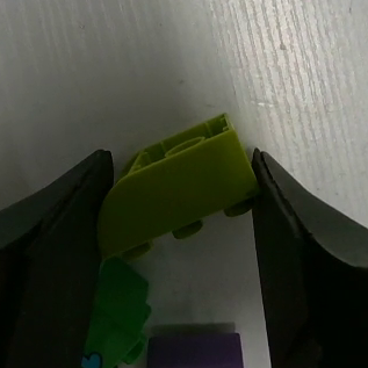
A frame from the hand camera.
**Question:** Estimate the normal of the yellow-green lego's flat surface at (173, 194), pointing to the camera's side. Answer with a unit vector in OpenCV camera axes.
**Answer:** (-0.10, 0.14, -0.99)

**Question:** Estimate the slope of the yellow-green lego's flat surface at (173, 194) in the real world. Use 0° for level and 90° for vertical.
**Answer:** 10°

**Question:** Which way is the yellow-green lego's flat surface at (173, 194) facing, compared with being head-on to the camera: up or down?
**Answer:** down

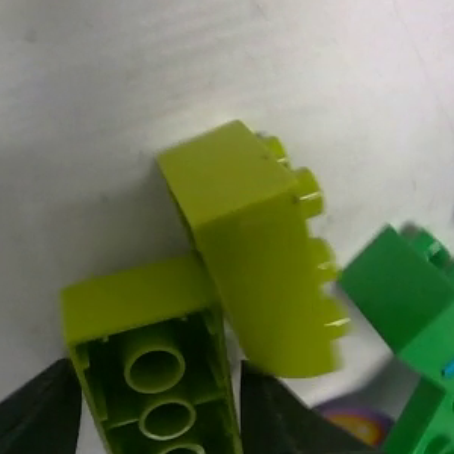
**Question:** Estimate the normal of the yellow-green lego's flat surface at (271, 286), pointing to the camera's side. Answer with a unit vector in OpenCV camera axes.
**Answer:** (0.26, 0.46, -0.85)

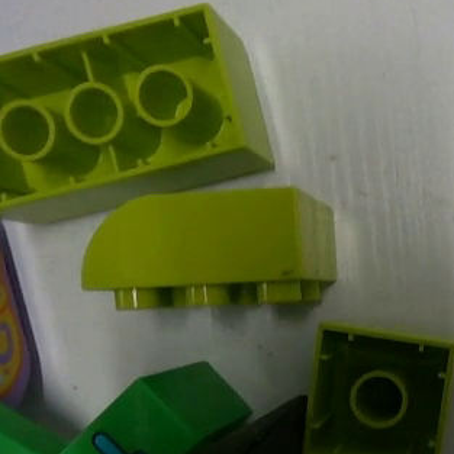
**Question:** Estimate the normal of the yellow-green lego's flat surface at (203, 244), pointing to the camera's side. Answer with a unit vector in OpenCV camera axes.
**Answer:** (-0.39, -0.11, -0.91)

